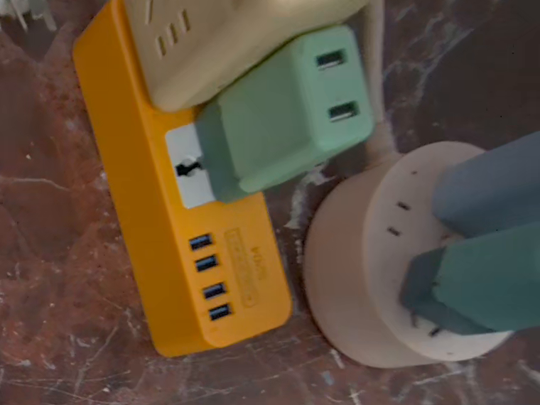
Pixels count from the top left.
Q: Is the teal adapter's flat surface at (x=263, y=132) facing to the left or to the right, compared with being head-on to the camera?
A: Left.
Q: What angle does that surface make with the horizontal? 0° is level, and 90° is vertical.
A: 90°.
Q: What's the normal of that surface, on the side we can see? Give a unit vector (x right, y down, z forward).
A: x=-0.63, y=0.15, z=-0.76
